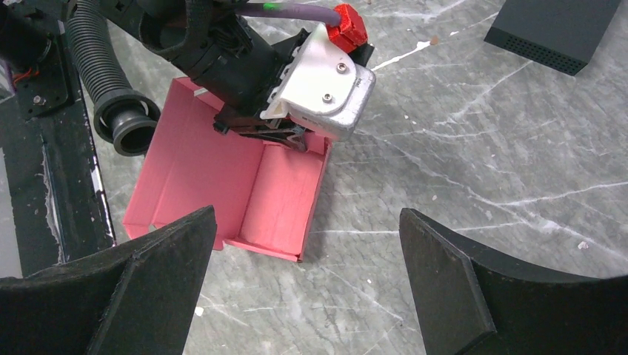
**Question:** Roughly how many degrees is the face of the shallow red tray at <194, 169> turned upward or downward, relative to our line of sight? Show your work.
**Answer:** Normal (right, down, forward): (0.87, 0.13, -0.48)
Result: 9° down

